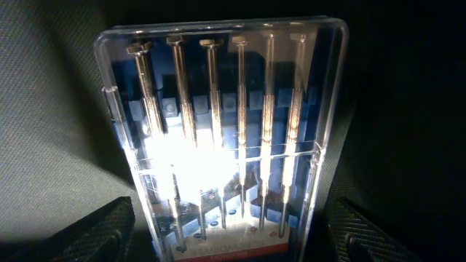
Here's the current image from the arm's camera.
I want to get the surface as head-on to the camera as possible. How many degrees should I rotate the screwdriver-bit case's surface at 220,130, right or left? Turn it left by 11°
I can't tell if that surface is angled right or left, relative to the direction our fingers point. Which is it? Right
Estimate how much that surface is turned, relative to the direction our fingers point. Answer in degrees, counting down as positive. 7
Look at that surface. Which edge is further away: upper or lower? The lower edge
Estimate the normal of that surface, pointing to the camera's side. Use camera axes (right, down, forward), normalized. x=0.20, y=0.51, z=-0.83
